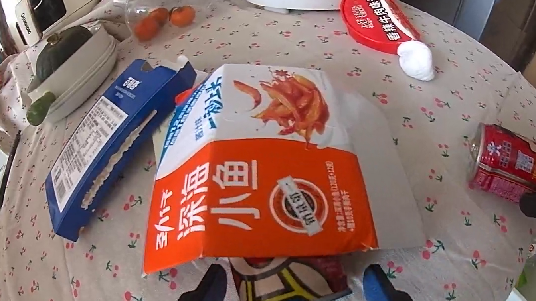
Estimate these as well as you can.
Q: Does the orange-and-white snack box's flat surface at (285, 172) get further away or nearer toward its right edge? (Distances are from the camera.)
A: Further away
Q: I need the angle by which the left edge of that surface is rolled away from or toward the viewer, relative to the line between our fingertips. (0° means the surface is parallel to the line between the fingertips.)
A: Toward the viewer by 11 degrees
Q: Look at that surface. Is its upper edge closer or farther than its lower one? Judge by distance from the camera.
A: Farther
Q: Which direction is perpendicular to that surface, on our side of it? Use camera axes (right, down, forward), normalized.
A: x=0.12, y=-0.61, z=-0.78
